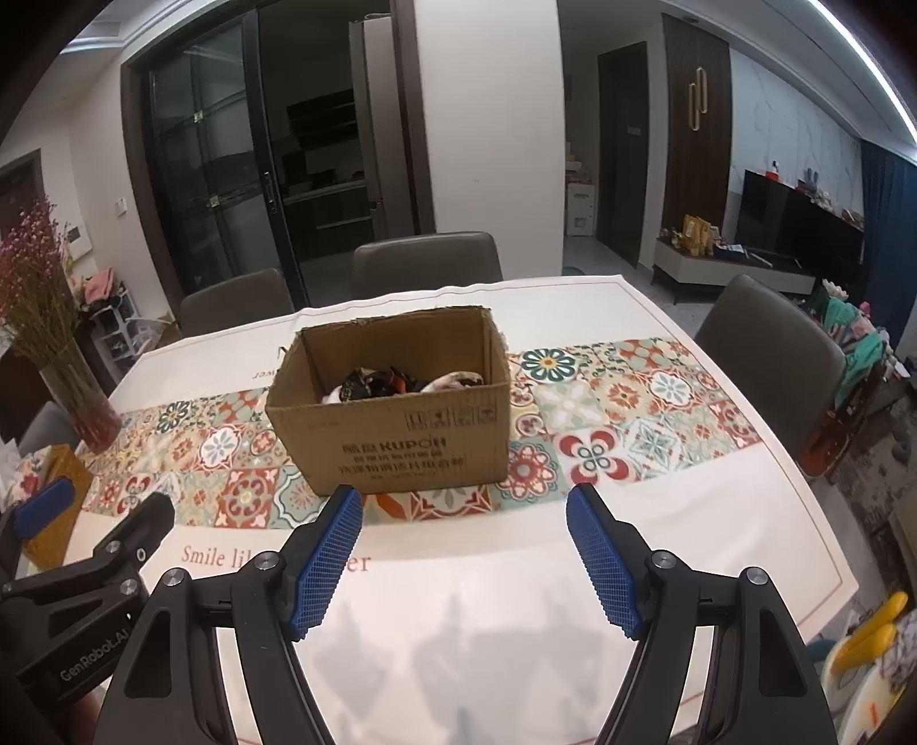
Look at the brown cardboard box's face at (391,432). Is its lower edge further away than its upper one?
yes
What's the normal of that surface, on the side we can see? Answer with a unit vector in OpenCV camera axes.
x=0.07, y=0.63, z=-0.77
